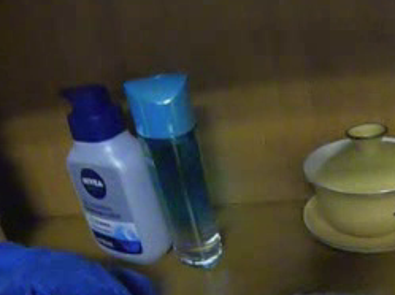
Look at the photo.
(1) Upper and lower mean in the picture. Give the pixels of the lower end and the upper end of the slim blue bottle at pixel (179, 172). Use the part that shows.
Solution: (210, 269) and (151, 75)
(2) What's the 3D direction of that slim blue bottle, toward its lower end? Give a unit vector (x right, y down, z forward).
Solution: [0.21, 0.88, 0.43]
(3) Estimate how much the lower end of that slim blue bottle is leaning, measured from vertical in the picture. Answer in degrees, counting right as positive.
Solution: 17
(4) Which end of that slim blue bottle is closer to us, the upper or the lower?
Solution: upper
